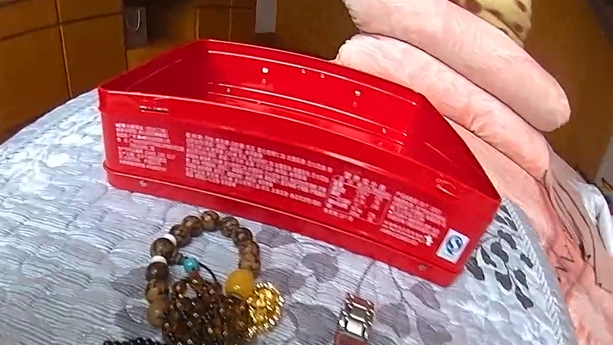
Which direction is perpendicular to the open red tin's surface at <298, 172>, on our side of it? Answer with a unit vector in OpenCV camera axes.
(-0.07, 0.44, -0.89)
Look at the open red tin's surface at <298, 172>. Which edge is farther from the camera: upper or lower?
Lower
